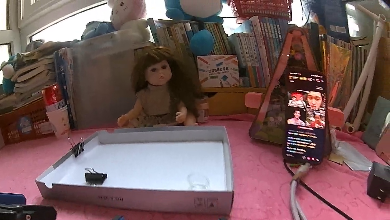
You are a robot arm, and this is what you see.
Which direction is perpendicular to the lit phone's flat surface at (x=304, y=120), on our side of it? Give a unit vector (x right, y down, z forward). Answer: x=-0.49, y=-0.08, z=-0.87
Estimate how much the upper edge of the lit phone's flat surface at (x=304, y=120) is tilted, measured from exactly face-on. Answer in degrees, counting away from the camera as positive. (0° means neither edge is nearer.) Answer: 4
